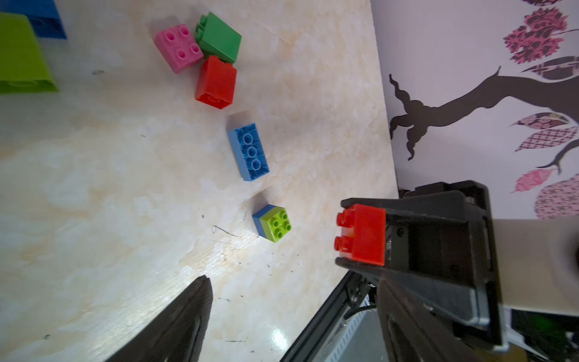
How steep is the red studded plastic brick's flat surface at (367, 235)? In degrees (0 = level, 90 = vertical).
44 degrees
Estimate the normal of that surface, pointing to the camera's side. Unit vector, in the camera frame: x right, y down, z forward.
[0.02, -0.31, -0.95]
